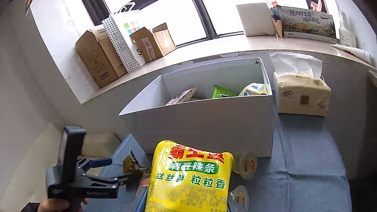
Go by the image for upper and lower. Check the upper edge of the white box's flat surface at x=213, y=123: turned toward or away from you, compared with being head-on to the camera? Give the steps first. Normal (right, down, forward): (-0.31, 0.54, -0.79)
Result: Toward.
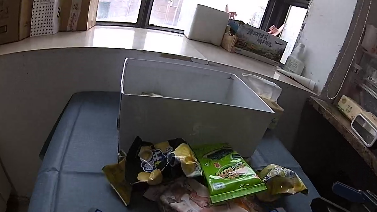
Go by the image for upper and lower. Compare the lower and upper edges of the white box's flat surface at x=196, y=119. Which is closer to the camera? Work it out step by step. Normal (right, down, forward): (0.24, 0.48, -0.84)
Result: Upper.
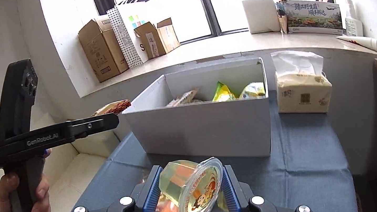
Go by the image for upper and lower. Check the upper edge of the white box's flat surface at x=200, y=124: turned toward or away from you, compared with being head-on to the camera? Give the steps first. Normal (right, down, forward): (-0.33, 0.53, -0.78)
Result: Toward.
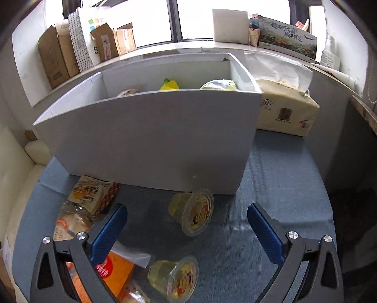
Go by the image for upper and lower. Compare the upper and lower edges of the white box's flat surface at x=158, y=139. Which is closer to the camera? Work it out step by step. Normal (right, down, forward): (-0.14, 0.71, -0.69)
Result: Upper.
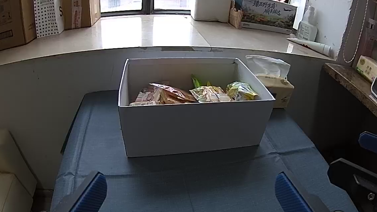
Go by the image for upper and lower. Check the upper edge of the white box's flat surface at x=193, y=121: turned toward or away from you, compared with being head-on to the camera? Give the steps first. Normal (right, down, forward): (0.19, 0.57, -0.80)
Result: Toward.
